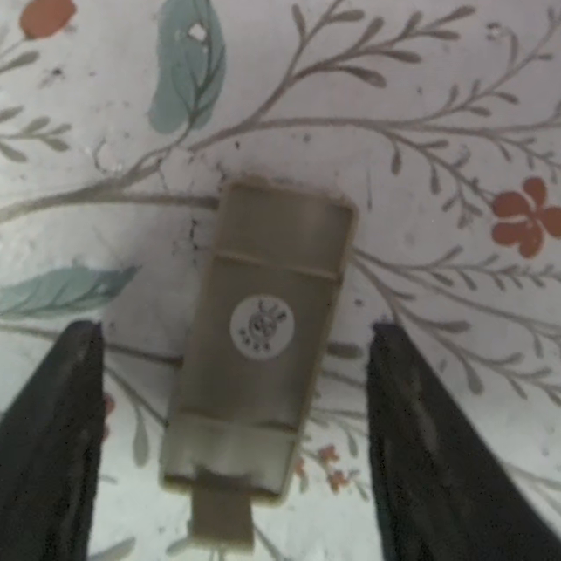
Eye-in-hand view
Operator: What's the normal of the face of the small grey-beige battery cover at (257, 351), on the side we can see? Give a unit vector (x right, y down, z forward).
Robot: (0.15, 0.51, -0.85)
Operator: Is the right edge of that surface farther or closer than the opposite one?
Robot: farther
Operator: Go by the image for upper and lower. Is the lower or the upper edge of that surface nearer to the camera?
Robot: upper
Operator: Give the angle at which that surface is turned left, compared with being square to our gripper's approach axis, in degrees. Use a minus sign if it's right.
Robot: -4
